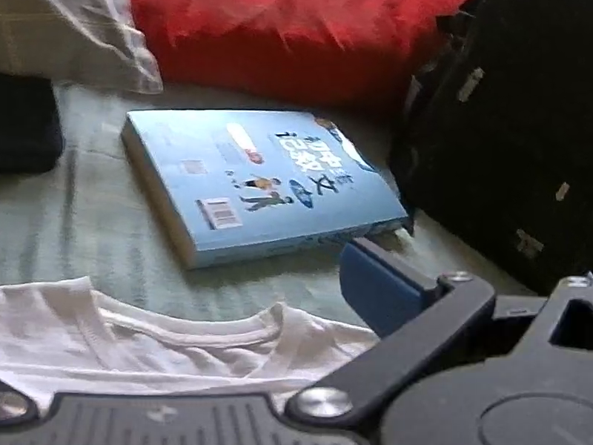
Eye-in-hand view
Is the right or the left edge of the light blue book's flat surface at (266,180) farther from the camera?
the right edge
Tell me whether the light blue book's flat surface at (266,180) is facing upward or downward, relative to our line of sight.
upward
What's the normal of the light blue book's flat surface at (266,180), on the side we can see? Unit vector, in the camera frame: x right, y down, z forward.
[0.41, -0.67, -0.63]
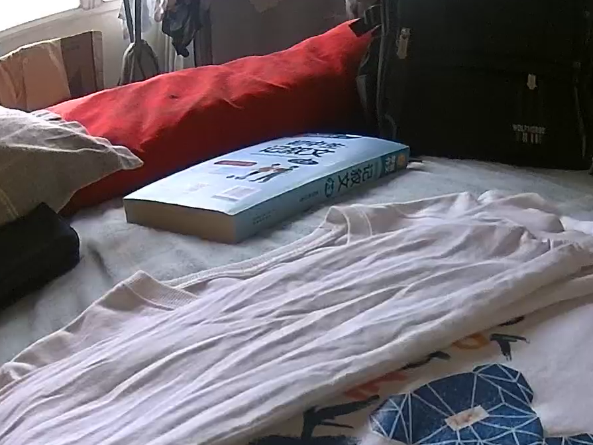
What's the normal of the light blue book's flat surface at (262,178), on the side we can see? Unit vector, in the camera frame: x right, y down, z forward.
[-0.09, -0.92, -0.38]
